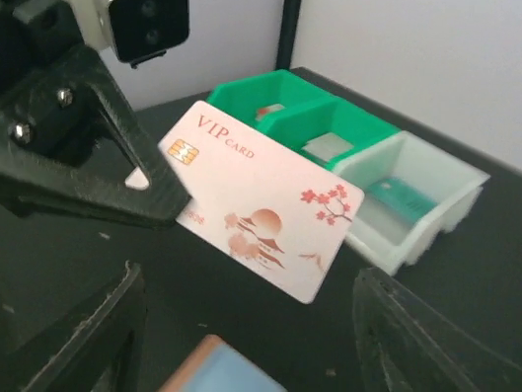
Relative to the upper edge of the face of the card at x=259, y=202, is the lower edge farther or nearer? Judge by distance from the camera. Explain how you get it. Normal (right, down, forward): x=0.09, y=-0.36, z=-0.93
Result: Nearer
